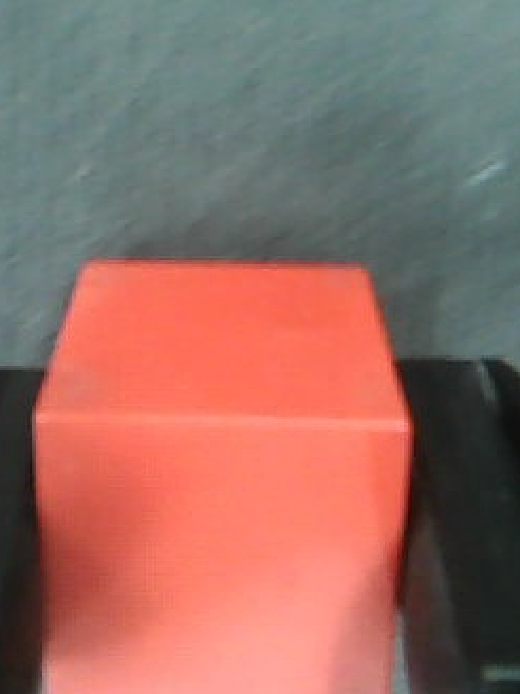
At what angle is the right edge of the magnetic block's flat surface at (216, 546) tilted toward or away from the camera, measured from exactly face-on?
3° away.
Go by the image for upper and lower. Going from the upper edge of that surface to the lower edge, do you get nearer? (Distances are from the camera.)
No.
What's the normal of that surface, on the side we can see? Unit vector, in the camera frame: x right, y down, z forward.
(0.07, 0.50, -0.86)
